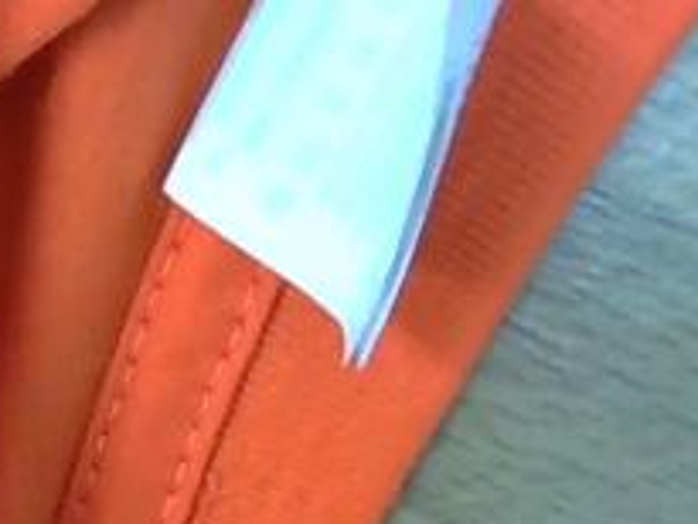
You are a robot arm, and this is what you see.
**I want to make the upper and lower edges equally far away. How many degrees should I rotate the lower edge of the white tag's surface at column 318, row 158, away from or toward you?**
turn it away from me by 9°

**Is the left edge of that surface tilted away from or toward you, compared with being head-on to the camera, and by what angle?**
away from me by 12°

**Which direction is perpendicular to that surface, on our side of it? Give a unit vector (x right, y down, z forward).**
[-0.18, -0.09, -0.98]

